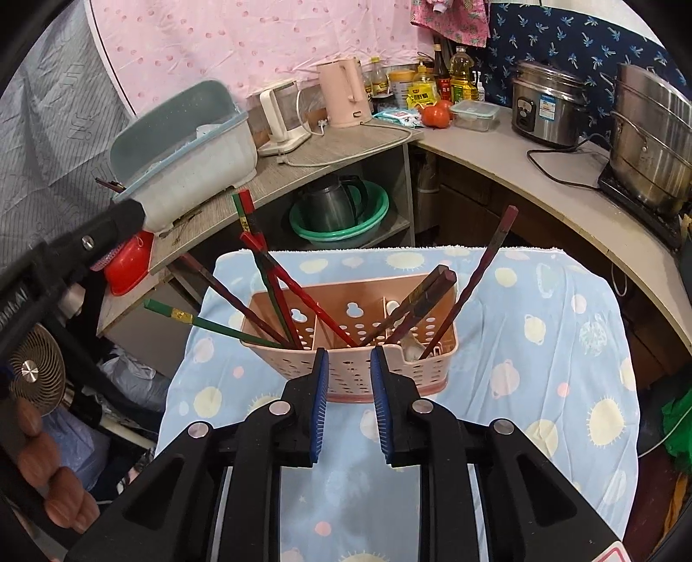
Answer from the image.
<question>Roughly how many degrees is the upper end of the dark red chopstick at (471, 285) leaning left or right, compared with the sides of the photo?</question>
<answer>Right by 31 degrees.</answer>
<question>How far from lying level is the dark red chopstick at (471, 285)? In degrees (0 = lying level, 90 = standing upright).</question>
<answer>55 degrees.</answer>
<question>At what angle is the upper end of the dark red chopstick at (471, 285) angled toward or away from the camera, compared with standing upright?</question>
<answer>Away from the camera by 30 degrees.</answer>
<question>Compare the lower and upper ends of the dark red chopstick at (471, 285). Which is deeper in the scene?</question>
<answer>The lower end.</answer>
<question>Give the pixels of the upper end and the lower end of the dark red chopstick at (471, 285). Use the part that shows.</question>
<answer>(514, 206) and (420, 360)</answer>
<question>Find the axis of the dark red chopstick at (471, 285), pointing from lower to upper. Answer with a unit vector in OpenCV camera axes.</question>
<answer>(0.29, -0.80, -0.53)</answer>
